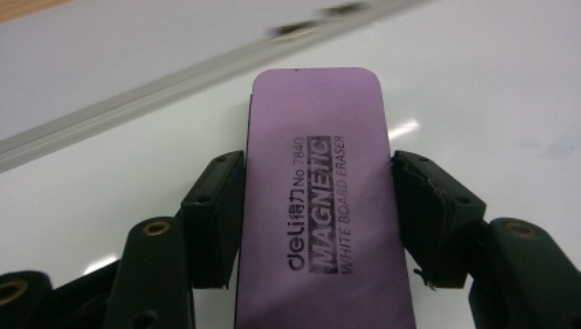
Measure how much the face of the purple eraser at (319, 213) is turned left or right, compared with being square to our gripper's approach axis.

Left by 2°.

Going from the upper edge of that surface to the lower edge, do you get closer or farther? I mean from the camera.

Closer.

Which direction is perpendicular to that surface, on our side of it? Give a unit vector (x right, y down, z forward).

[-0.03, -0.41, -0.91]

